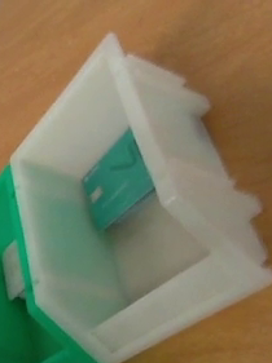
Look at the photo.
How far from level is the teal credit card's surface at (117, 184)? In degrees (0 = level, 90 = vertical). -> 1 deg
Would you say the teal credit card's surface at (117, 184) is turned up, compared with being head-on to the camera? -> yes
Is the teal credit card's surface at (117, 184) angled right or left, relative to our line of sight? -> left
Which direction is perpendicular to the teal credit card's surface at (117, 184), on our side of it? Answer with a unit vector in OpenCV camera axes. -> x=-0.70, y=-0.28, z=-0.66
